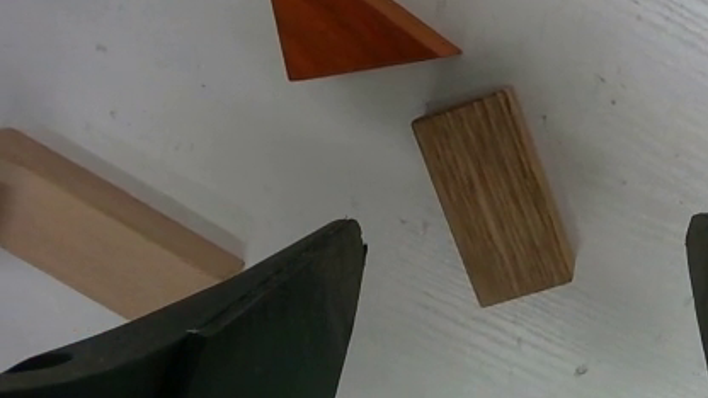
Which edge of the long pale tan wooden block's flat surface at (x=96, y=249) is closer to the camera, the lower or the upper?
The upper edge
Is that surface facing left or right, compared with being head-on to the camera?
Left
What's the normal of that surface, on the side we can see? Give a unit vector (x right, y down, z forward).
[-0.35, 0.26, -0.90]
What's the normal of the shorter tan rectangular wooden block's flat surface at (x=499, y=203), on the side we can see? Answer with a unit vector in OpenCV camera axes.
[-0.35, 0.26, -0.90]
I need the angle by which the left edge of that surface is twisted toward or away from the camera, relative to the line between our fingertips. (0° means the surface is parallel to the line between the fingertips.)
5° away from the camera
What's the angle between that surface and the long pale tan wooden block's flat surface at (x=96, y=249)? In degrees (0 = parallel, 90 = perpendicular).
0°
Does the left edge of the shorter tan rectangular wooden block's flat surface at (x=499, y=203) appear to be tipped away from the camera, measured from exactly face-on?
Yes
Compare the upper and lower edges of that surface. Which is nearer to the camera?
The upper edge
